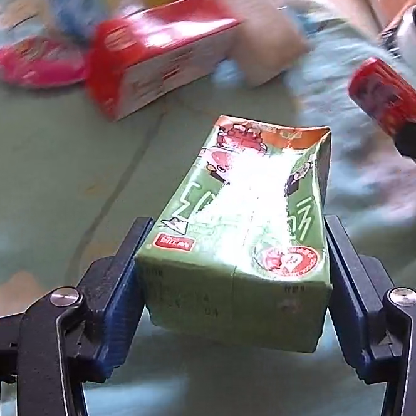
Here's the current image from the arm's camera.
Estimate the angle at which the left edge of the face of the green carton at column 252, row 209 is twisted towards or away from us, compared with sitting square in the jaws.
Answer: 4 degrees away
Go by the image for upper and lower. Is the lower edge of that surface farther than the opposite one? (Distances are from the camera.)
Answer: Nope
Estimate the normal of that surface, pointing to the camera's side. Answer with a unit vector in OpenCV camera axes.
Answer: (-0.09, -0.77, -0.63)
